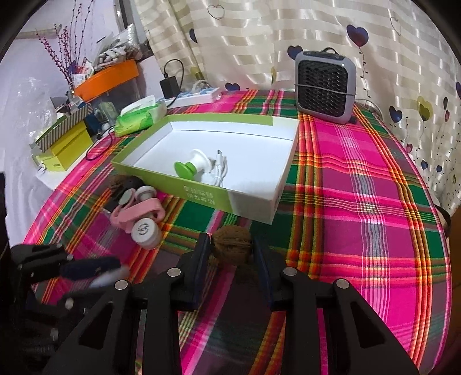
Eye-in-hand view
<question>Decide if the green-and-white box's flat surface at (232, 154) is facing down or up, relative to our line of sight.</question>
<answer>up</answer>
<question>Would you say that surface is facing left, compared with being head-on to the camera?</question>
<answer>yes</answer>
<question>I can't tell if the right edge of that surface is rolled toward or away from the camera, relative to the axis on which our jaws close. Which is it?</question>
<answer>toward</answer>
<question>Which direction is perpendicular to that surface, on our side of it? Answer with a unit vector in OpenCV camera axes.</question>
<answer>[-0.16, -0.68, -0.71]</answer>
